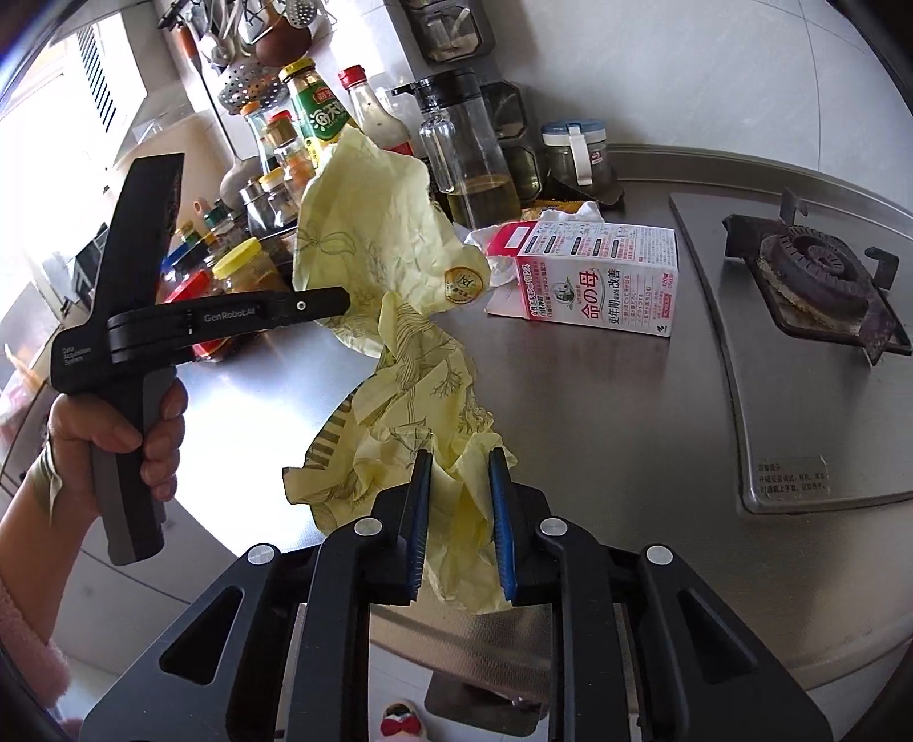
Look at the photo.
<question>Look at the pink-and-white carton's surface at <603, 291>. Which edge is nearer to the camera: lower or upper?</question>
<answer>upper</answer>
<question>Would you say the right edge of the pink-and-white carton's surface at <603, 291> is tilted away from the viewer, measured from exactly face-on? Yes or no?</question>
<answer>no</answer>
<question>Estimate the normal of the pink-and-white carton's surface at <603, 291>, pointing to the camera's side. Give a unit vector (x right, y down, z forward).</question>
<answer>[-0.44, 0.72, -0.53]</answer>
